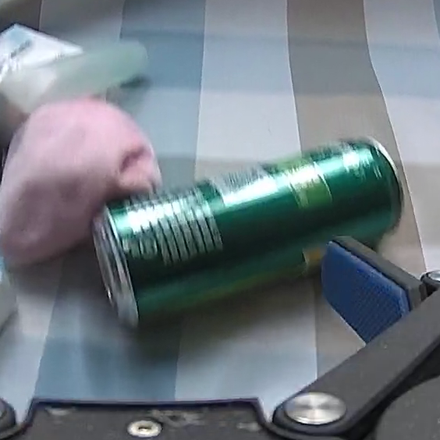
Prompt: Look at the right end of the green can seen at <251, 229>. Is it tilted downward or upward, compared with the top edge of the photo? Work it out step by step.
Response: Ends: right <397, 168>; left <102, 282>
Result: up

